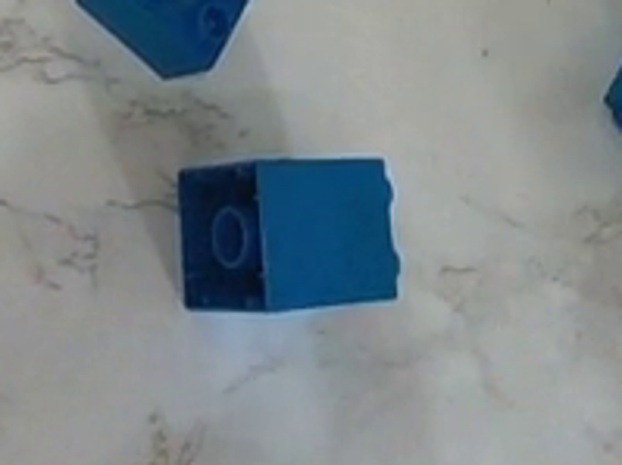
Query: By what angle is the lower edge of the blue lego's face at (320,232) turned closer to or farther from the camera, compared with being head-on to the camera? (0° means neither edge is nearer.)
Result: Closer by 3 deg
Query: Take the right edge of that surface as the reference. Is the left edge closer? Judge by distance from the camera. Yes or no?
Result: Yes
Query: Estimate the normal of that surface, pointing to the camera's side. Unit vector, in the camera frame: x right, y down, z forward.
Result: x=0.65, y=-0.04, z=-0.75
